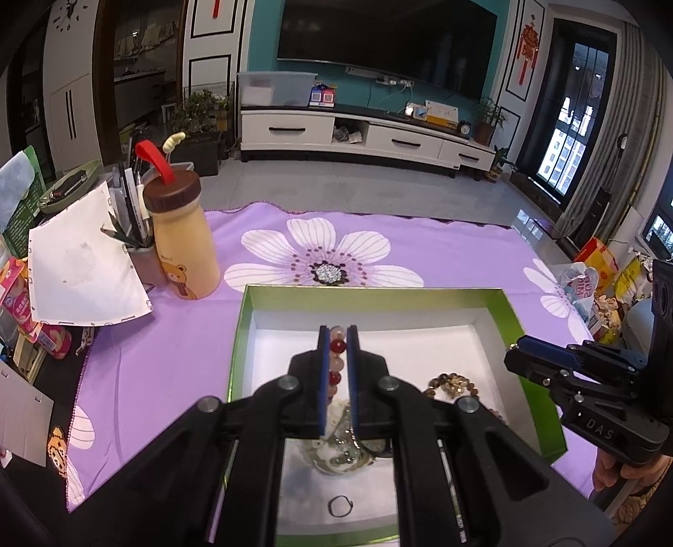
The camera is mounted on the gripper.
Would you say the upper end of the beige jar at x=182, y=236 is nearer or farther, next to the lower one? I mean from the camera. nearer
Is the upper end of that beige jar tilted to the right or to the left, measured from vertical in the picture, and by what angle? to the left by 15°
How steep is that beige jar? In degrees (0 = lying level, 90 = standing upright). 86°
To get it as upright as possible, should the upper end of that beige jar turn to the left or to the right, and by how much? 0°
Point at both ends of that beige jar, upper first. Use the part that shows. x=168, y=173 and x=202, y=297
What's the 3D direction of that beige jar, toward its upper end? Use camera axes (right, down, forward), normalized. (0.09, -0.74, -0.66)
